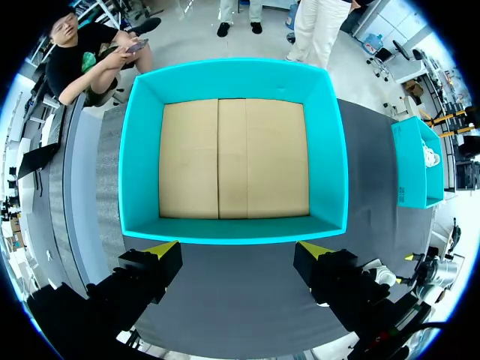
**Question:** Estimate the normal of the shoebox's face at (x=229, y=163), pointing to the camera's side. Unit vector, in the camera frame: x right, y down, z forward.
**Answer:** (0.02, -0.03, -1.00)

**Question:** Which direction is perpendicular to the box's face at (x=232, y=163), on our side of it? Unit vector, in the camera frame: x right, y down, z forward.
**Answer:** (0.02, -0.03, -1.00)

